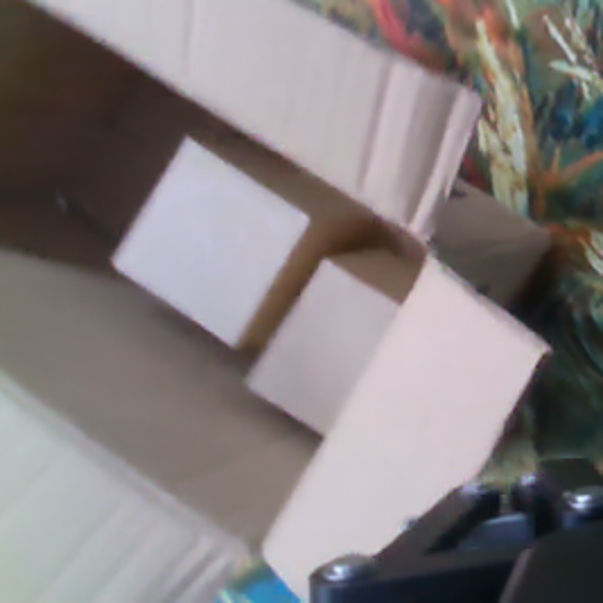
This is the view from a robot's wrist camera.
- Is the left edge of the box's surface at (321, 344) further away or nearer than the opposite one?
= further away
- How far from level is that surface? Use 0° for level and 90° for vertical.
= 4°
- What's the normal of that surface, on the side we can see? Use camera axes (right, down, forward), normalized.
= (-0.50, 0.03, -0.86)
